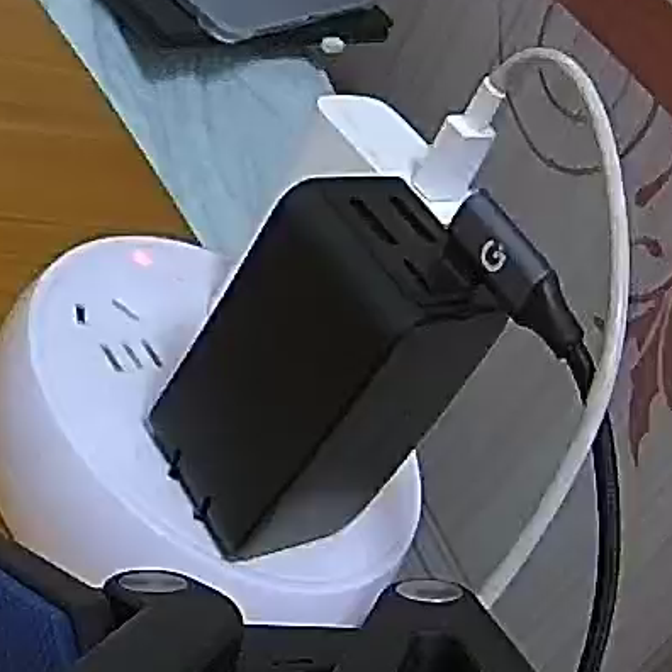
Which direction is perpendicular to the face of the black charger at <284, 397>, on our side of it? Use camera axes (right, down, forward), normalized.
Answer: [-0.63, 0.13, -0.76]
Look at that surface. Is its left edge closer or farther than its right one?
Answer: farther
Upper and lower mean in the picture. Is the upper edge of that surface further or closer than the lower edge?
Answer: closer
